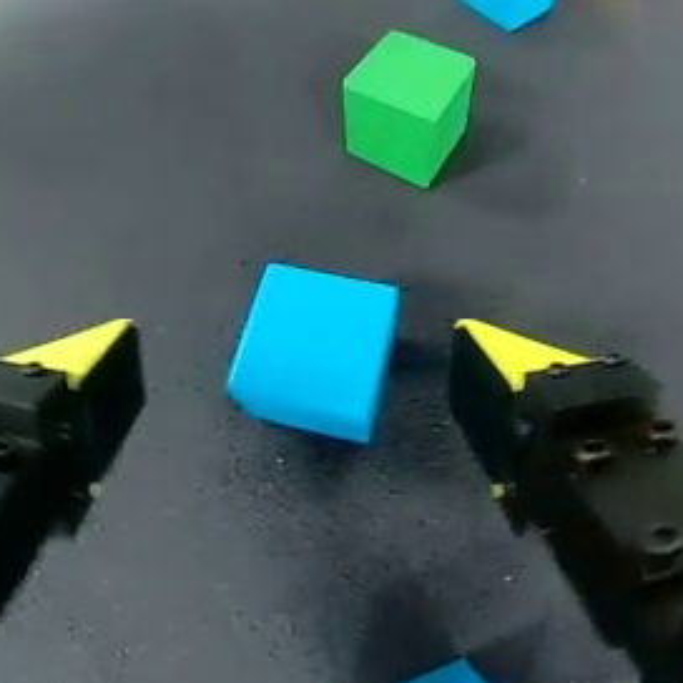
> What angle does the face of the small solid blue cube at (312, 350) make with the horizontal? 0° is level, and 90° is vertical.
1°
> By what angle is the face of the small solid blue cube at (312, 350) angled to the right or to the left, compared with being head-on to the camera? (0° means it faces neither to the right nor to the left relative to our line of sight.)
left by 6°
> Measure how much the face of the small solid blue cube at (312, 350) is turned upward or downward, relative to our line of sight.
up by 17°
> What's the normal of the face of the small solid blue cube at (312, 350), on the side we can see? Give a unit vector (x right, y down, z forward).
(-0.05, -0.30, -0.95)
